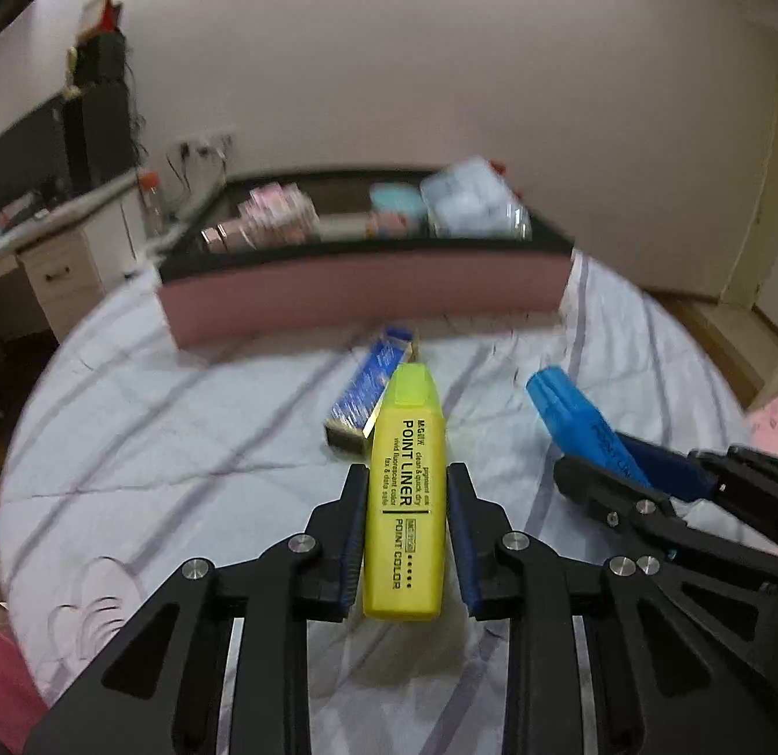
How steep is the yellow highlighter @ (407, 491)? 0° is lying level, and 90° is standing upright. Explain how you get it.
Ends: lower (402, 621); upper (412, 359)
Axis, upper to lower (right, down, forward): [-0.07, 0.71, -0.70]
Up: [0.04, -0.72, -0.69]
Result: 2°
